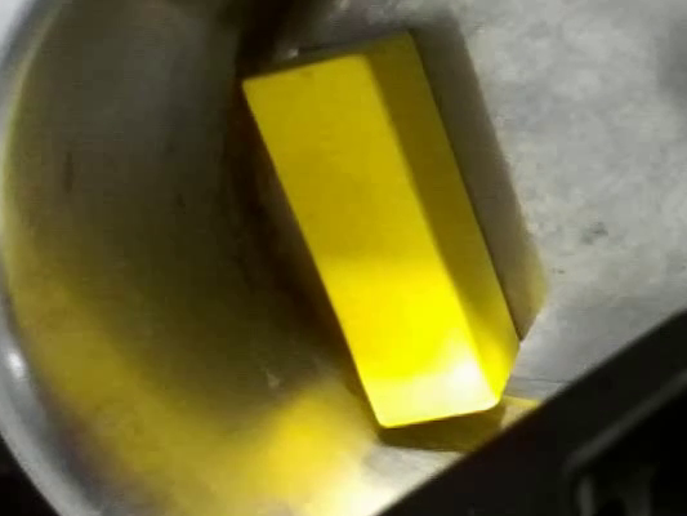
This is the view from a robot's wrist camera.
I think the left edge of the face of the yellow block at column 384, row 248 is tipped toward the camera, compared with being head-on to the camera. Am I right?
No.
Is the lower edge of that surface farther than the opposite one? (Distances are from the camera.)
Yes.
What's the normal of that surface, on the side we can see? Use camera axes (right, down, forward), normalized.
[-0.38, 0.37, -0.85]
